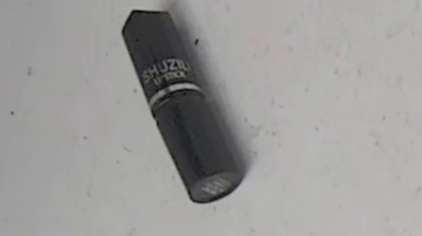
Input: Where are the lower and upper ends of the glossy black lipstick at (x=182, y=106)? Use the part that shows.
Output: (x=222, y=197) and (x=139, y=9)
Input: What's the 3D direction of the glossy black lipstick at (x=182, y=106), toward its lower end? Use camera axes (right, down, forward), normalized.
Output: [0.37, 0.83, -0.42]
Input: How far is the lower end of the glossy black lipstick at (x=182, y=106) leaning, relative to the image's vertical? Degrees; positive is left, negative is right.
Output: -24
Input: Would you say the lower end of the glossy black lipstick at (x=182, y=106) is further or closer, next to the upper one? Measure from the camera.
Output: Closer
